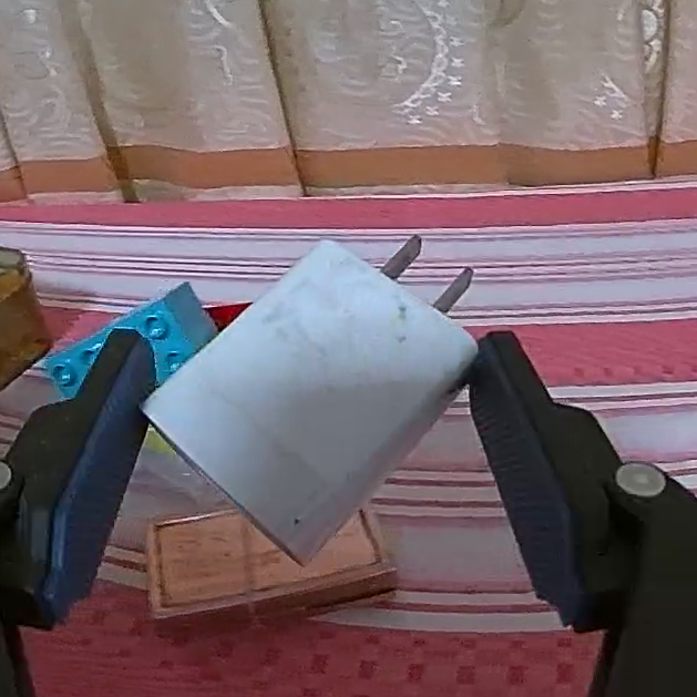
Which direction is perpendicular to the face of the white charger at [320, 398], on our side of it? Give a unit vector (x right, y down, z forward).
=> x=0.03, y=-0.38, z=-0.93
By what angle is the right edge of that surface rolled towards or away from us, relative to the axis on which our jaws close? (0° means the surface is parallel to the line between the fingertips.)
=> Towards by 1°.
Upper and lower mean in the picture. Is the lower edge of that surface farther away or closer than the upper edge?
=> Closer.
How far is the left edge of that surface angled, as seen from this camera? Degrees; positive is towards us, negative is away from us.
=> 0
